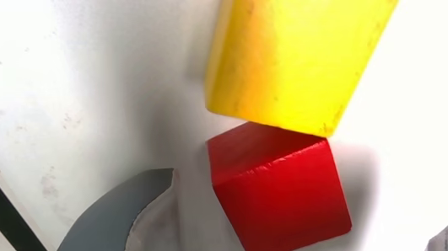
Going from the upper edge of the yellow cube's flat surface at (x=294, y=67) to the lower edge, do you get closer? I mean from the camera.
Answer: No.
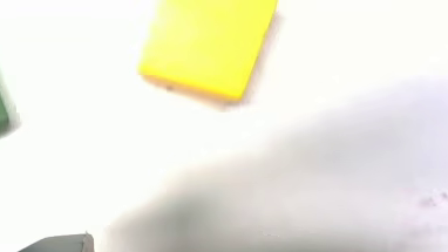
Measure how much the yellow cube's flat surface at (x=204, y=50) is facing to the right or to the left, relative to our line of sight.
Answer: 4 deg right.
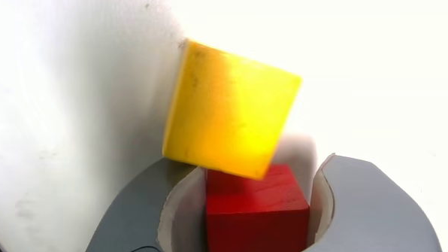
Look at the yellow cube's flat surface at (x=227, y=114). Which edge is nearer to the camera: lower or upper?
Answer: Upper.
